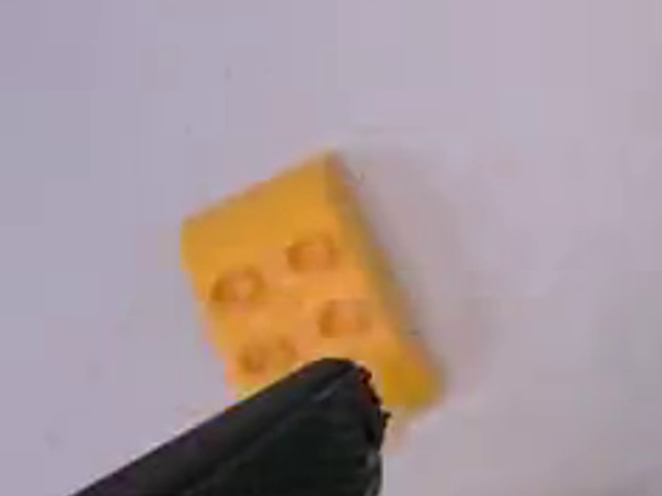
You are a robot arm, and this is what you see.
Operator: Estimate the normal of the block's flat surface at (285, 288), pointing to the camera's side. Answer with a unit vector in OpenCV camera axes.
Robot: x=-0.27, y=-0.09, z=-0.96
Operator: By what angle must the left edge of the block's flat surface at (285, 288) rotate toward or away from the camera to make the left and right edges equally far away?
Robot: turn it toward the camera by 18°
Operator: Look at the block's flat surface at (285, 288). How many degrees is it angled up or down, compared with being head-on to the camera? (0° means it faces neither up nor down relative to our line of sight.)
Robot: up by 4°
